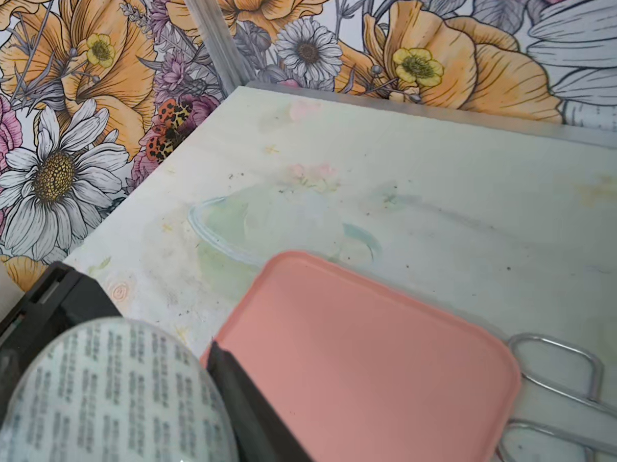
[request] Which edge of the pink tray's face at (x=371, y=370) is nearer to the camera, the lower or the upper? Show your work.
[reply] Normal (right, down, forward): (-0.22, -0.57, -0.79)
Result: Lower
